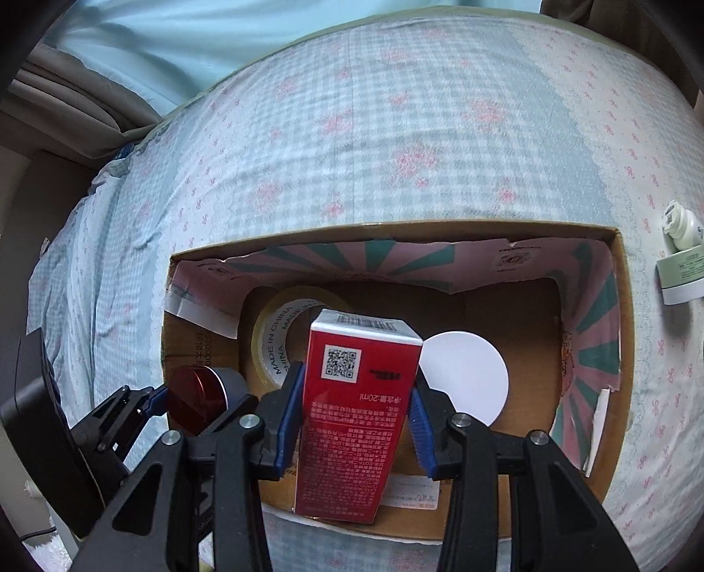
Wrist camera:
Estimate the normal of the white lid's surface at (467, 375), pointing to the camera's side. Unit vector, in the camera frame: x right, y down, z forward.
(-0.39, -0.17, -0.91)

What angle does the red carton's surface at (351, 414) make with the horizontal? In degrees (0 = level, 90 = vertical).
21 degrees.

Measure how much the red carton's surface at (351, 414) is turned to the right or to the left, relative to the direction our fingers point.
2 degrees to the left.

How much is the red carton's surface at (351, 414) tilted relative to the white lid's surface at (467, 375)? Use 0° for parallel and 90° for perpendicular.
23 degrees.

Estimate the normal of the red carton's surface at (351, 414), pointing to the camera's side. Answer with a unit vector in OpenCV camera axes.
(-0.03, -0.01, -1.00)

